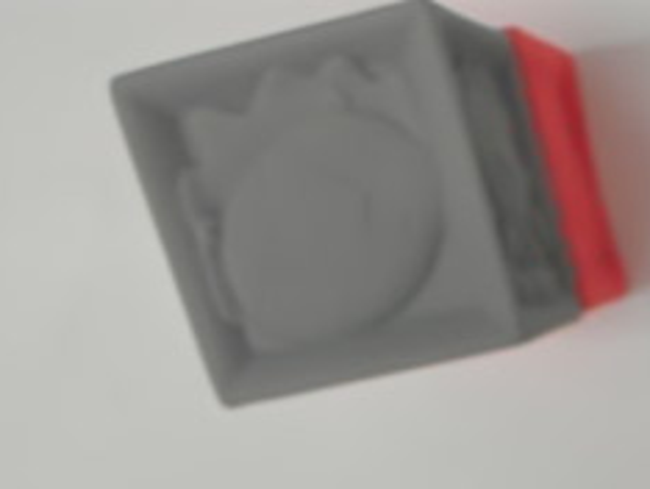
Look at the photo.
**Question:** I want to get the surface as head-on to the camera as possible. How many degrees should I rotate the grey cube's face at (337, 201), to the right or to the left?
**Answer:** turn it right by 20 degrees

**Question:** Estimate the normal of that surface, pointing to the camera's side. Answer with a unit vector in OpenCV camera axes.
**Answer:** (-0.35, 0.01, -0.93)

